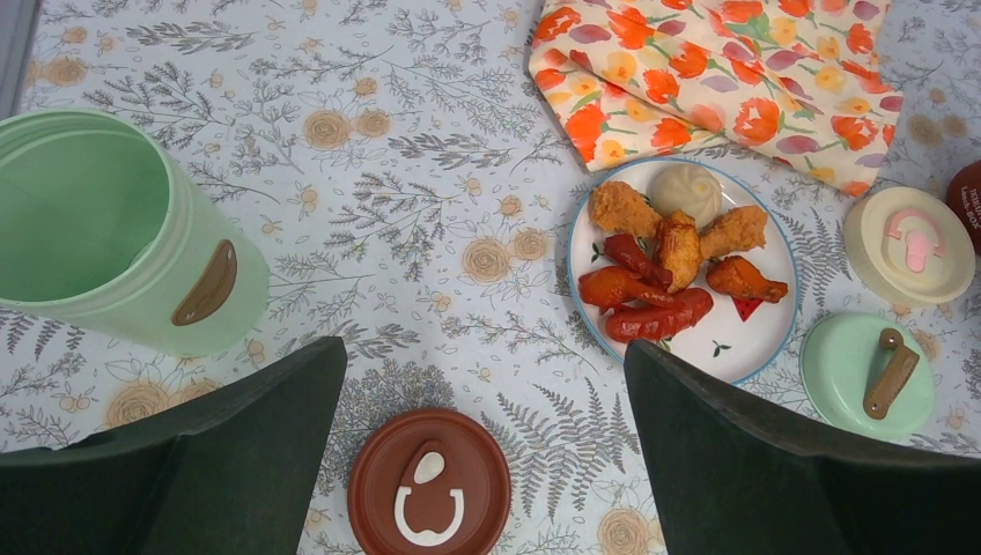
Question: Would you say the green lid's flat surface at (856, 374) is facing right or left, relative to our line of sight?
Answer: Right

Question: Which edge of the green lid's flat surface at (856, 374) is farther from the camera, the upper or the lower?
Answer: The upper edge

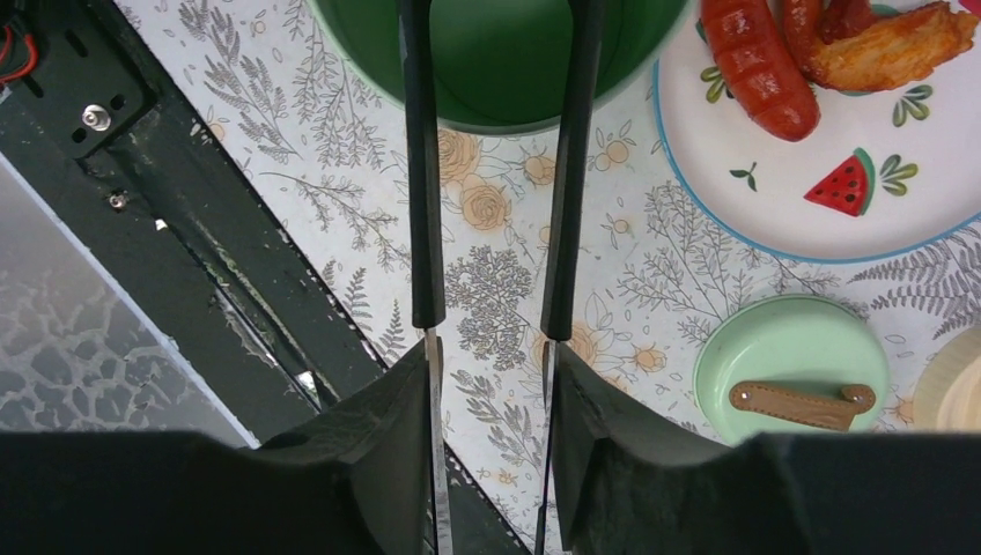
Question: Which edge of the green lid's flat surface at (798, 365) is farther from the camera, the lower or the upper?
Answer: The lower edge

